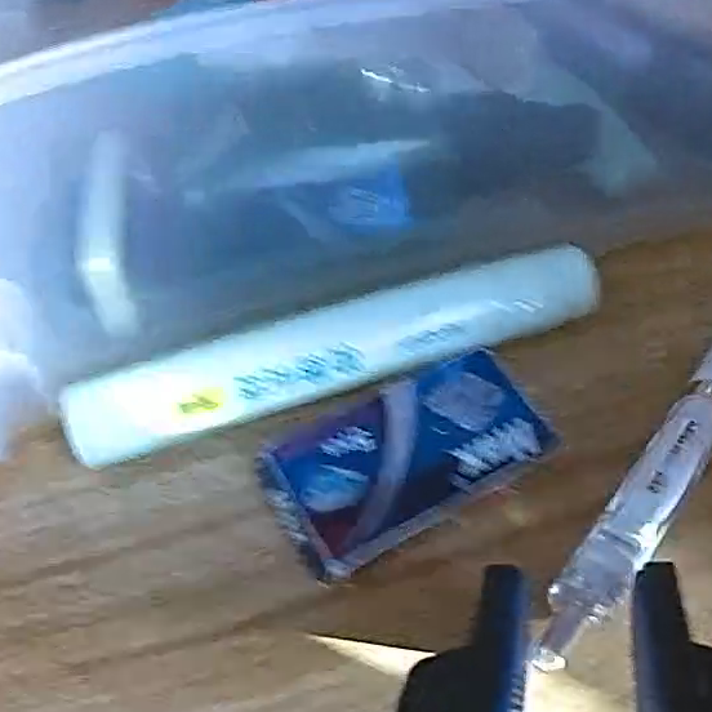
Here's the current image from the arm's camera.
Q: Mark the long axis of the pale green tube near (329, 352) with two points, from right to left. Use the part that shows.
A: (597, 273) and (67, 441)
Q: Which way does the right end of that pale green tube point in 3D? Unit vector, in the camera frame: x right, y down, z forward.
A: (0.94, -0.29, 0.19)
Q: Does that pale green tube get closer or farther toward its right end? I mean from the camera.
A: farther
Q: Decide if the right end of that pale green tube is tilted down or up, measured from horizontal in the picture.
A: up
